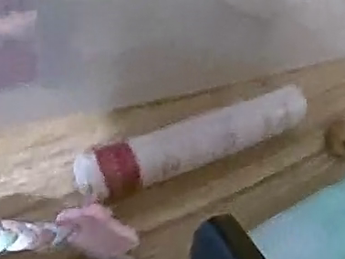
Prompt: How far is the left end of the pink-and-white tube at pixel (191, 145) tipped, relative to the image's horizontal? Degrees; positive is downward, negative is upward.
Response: 20

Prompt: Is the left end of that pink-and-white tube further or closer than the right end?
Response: closer

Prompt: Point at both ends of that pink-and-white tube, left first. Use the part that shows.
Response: (73, 186) and (306, 100)

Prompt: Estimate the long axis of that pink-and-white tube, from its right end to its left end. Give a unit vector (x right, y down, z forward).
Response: x=-0.84, y=0.28, z=-0.48

